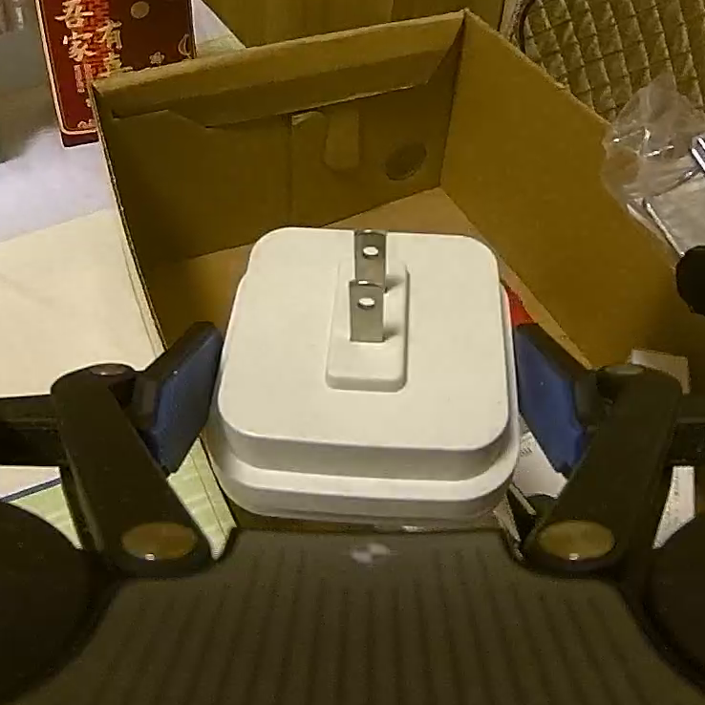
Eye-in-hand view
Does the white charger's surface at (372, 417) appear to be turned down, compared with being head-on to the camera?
No.
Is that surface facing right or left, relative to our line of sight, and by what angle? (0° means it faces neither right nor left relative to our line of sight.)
Right by 1 degree.
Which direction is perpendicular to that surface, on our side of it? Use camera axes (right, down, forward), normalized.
(0.00, -0.58, -0.82)
